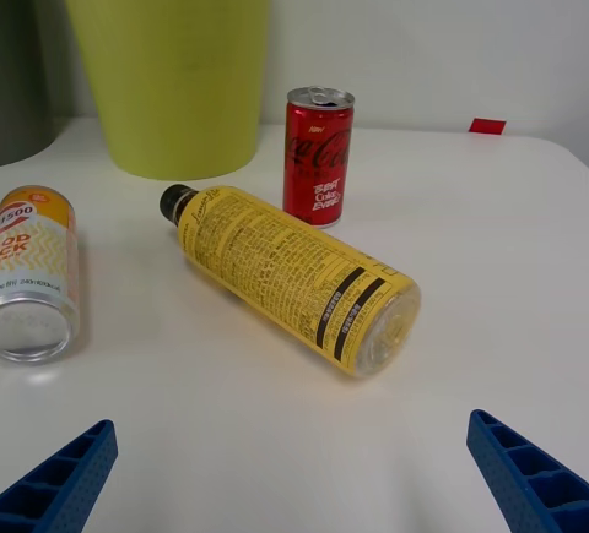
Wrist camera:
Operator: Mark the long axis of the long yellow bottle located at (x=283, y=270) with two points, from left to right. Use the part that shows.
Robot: (x=161, y=197) and (x=403, y=341)
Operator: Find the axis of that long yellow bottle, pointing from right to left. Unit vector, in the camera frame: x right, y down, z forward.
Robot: (-0.72, -0.42, 0.55)
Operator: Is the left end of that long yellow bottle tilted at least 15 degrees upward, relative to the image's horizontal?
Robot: Yes.
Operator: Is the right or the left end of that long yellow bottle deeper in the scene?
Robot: The left end.
